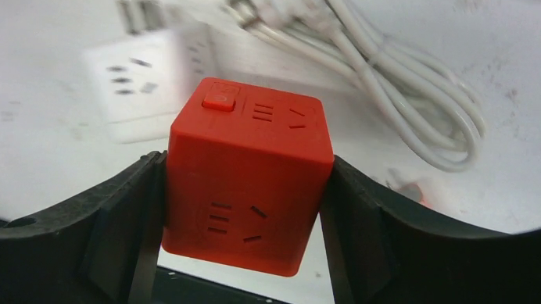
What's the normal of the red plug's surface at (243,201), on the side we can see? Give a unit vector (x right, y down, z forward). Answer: (-0.02, 0.48, -0.88)
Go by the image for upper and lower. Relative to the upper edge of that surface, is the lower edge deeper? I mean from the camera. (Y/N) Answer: Y
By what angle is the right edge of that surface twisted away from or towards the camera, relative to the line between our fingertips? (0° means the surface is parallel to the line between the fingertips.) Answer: 5° towards
